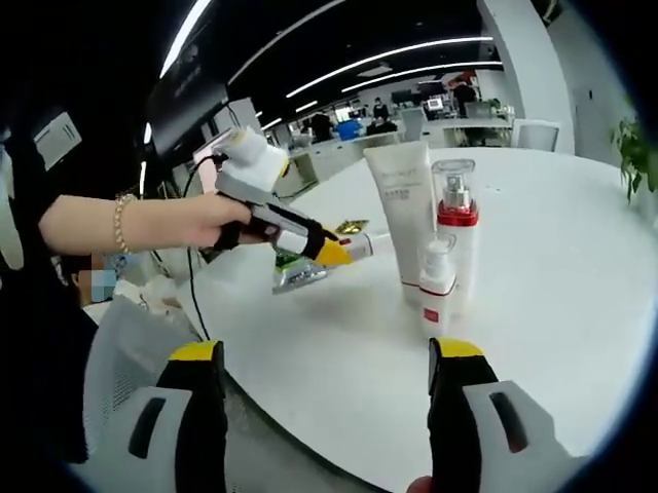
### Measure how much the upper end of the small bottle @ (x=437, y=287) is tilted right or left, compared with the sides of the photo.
2 degrees right.

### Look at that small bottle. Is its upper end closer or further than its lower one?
Closer.

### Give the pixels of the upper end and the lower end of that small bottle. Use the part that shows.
(x=437, y=236) and (x=432, y=337)

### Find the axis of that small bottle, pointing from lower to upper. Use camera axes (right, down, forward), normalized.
x=-0.25, y=-0.88, z=-0.41

